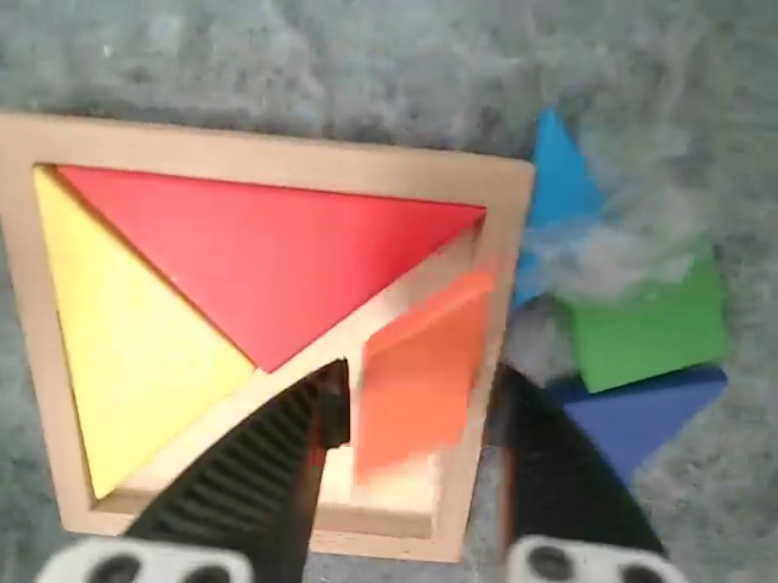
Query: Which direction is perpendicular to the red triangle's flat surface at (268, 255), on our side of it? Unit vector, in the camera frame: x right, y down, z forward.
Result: x=-0.03, y=0.36, z=-0.93
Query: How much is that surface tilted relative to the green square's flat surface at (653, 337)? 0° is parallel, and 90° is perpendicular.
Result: 3°
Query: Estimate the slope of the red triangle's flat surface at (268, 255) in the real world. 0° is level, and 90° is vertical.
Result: 2°
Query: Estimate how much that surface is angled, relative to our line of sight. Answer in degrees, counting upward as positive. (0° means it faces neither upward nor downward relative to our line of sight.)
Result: -18
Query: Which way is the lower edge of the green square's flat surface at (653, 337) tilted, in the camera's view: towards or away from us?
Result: away from us
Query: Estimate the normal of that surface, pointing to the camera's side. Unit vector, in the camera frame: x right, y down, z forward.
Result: x=-0.04, y=0.40, z=-0.91
